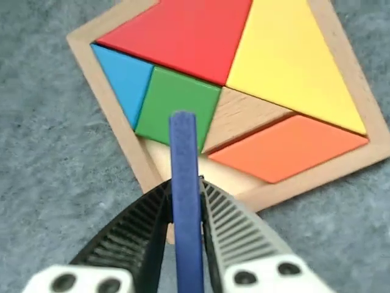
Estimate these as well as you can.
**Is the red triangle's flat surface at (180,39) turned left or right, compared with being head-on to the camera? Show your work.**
Normal (right, down, forward): [-0.13, 0.11, -0.99]
Result: Left.

